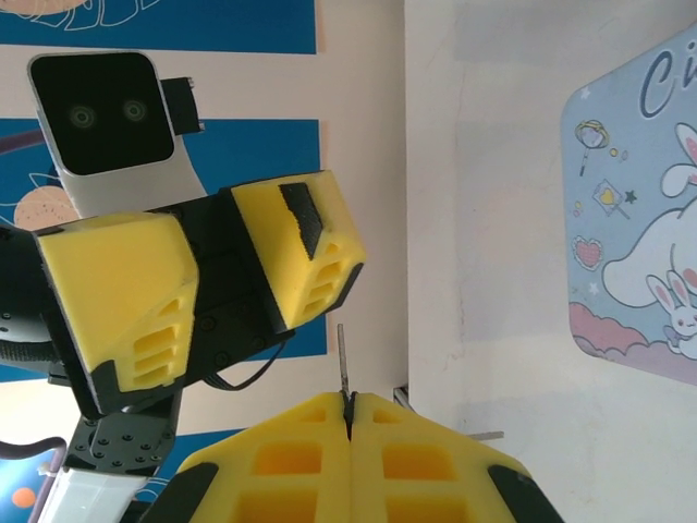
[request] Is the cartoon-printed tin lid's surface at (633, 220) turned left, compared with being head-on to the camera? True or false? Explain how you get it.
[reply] Normal (right, down, forward): x=-0.98, y=0.06, z=-0.19
Result: True.
